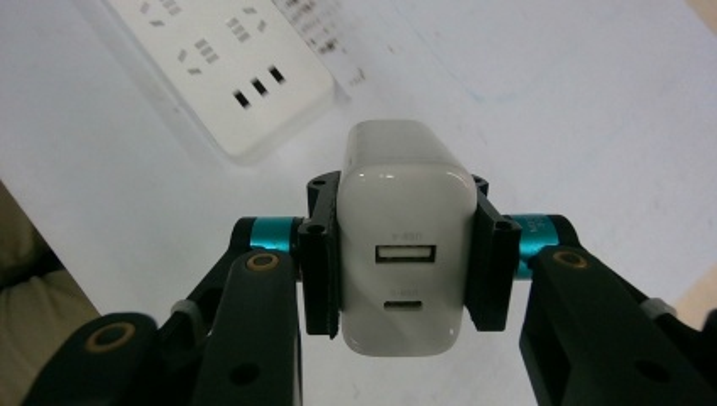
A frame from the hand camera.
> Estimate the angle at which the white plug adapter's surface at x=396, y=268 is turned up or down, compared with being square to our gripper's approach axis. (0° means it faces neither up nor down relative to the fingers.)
1 degree down
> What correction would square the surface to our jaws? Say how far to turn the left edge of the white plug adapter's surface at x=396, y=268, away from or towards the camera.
0 degrees
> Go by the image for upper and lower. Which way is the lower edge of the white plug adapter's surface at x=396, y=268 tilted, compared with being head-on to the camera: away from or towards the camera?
Away
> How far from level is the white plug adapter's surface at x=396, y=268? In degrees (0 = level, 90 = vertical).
27 degrees
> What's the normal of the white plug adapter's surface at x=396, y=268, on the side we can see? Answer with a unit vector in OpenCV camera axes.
(0.01, 0.33, -0.94)
